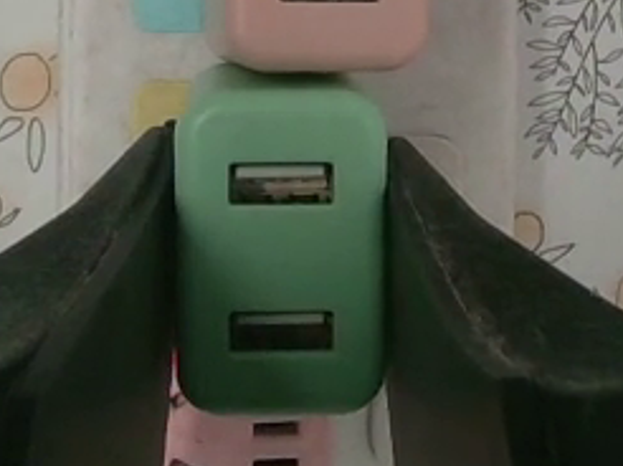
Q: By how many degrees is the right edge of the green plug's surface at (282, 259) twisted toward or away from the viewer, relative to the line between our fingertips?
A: 5 degrees away from the viewer
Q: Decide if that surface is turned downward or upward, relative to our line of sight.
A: downward
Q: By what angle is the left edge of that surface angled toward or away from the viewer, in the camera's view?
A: 4 degrees toward the viewer
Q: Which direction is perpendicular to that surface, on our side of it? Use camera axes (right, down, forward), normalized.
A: [0.10, 0.22, -0.97]
